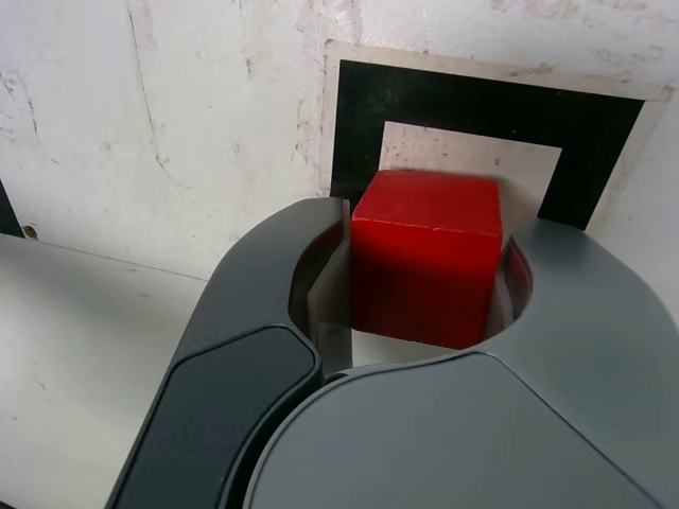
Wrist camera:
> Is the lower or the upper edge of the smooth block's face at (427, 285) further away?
lower
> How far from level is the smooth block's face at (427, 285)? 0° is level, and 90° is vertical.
10 degrees
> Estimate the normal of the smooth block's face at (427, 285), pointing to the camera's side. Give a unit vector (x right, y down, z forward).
[-0.28, 0.35, -0.89]
